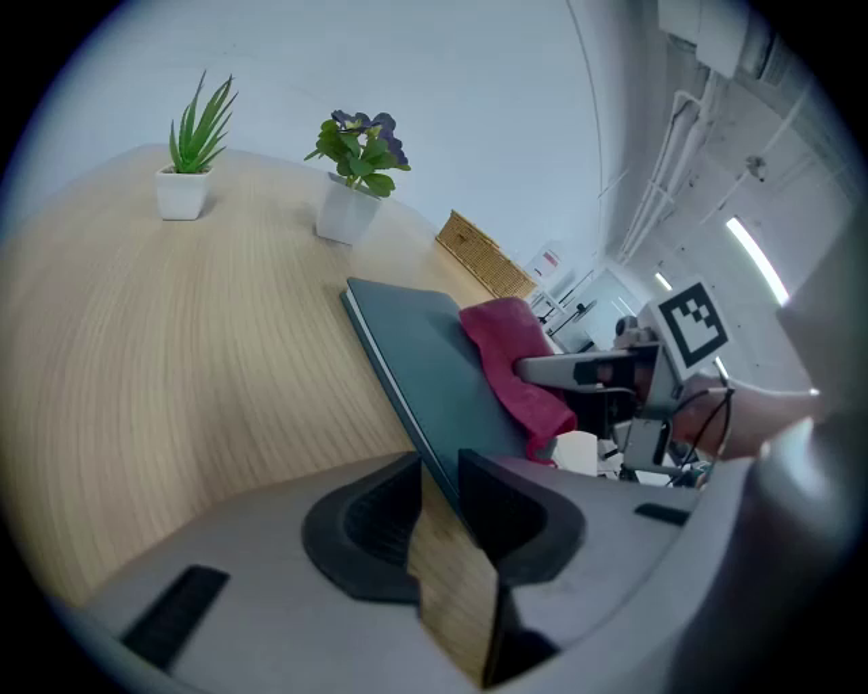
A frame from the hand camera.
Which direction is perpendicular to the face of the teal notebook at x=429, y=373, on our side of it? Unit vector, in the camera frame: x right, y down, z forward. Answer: (0.55, -0.61, -0.57)
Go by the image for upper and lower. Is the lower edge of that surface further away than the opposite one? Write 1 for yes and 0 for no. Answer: 0
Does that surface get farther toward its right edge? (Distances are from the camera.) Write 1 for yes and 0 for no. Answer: 1
